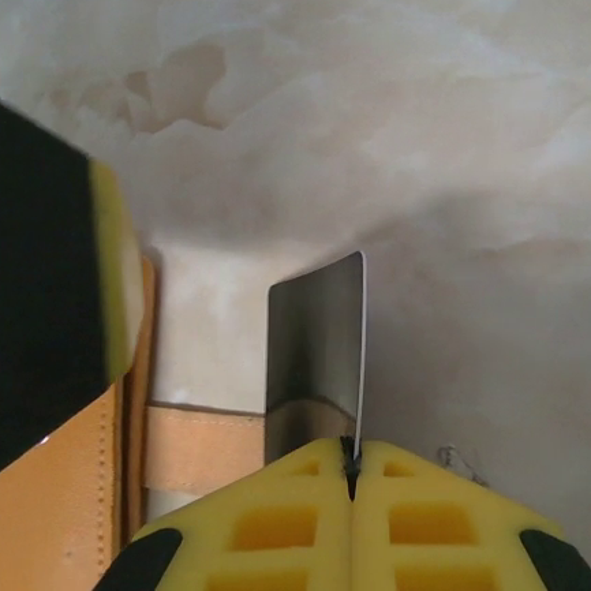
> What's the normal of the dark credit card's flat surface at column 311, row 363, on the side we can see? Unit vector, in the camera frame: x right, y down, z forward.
[-0.86, -0.10, -0.50]
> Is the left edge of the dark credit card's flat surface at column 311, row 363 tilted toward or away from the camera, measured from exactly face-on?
away
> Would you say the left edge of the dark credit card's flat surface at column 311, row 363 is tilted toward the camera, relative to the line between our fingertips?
no
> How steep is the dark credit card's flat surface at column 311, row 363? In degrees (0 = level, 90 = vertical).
28 deg
